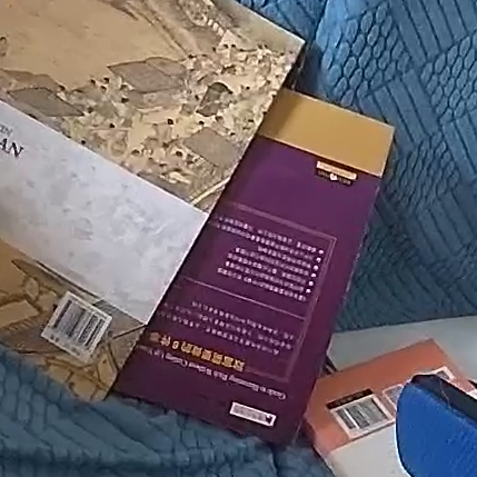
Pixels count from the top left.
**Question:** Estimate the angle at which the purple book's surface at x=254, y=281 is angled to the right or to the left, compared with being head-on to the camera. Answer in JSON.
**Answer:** {"direction": "right", "degrees": 14}

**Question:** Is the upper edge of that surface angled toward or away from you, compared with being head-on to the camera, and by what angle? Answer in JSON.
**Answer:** {"direction": "toward", "degrees": 3}

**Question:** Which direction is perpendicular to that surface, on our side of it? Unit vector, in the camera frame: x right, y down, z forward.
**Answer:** [0.22, 0.00, -0.97]

